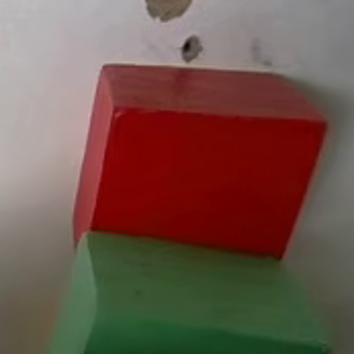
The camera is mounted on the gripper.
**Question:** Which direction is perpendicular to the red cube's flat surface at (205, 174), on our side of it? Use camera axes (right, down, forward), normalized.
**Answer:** [0.15, 0.28, -0.95]

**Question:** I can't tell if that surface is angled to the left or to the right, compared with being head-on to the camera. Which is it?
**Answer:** to the right

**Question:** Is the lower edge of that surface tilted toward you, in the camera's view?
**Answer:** no

